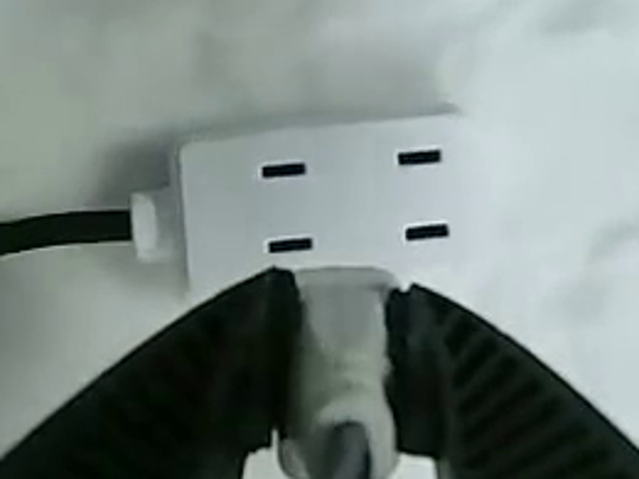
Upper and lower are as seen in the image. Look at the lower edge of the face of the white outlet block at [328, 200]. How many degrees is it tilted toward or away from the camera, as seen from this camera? Toward by 5°.
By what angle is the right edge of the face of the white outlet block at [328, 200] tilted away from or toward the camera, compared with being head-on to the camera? Away by 2°.
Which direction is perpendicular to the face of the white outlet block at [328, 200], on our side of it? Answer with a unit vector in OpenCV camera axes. (0.03, -0.05, -1.00)
